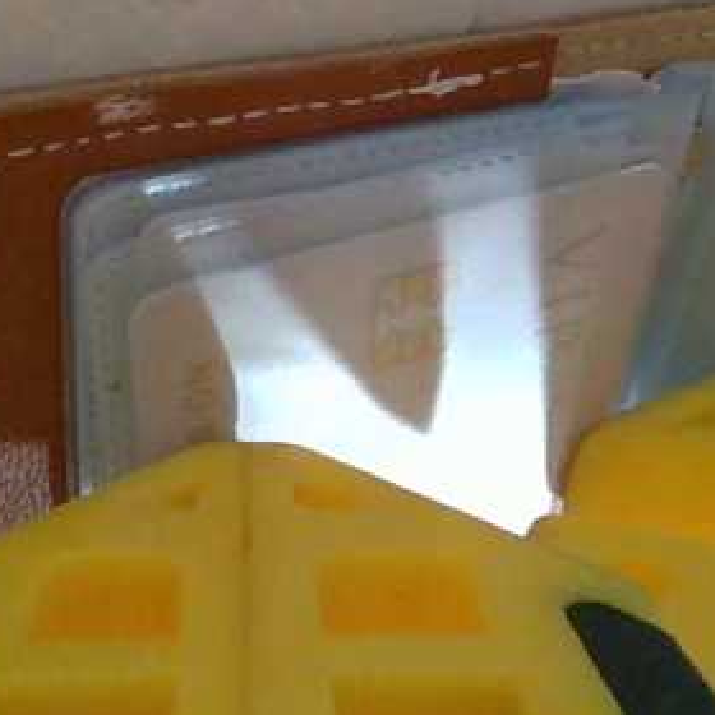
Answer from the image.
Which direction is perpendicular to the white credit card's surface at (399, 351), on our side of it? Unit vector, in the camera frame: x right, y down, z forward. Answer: (0.49, 0.59, -0.64)
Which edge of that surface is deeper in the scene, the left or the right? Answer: the right edge
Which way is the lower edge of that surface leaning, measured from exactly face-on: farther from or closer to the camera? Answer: farther from the camera
